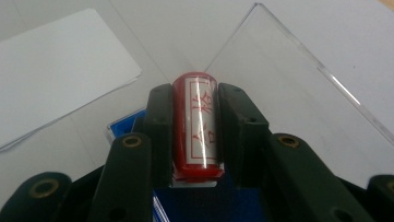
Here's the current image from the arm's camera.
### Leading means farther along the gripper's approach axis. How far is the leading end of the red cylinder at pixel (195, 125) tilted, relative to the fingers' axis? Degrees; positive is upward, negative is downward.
49

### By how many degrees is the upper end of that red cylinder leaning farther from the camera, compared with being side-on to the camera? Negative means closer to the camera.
16

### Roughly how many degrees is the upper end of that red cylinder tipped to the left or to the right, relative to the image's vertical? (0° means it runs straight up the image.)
2 deg to the left

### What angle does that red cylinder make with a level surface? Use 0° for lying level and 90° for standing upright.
5 deg

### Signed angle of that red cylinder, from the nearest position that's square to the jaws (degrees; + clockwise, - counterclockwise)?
0

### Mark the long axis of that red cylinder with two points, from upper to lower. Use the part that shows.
(193, 72) and (197, 182)

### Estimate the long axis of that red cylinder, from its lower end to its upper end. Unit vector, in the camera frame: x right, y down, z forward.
[-0.04, -0.95, 0.32]

